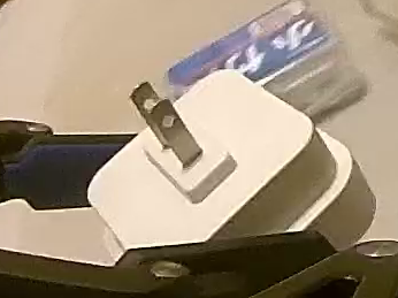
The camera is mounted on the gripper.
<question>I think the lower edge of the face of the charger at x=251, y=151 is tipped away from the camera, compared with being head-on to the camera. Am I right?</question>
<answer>no</answer>
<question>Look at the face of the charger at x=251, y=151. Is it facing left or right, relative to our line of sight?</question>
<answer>left</answer>
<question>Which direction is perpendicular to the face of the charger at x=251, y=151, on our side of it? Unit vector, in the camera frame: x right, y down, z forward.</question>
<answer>[-0.49, -0.67, -0.56]</answer>
